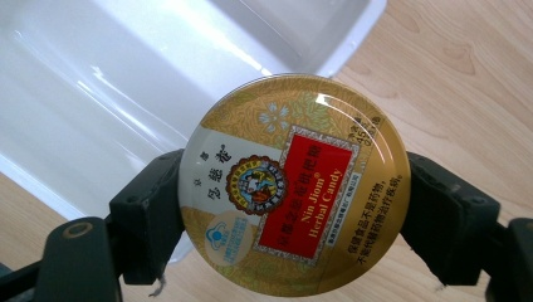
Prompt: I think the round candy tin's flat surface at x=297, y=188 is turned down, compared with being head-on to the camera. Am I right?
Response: yes

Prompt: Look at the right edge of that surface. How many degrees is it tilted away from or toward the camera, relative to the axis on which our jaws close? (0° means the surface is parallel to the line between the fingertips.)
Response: 2° toward

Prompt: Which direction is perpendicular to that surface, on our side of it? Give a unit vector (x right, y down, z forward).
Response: [-0.02, 0.19, -0.98]

